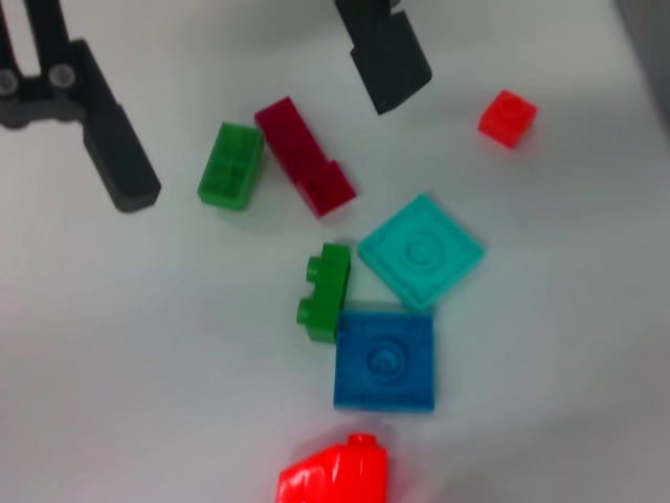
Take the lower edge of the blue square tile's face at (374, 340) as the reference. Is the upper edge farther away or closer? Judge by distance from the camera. farther away
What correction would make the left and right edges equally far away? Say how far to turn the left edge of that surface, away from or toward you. turn it away from me by 5 degrees
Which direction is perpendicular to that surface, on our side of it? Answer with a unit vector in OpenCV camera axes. [0.02, -0.43, -0.90]
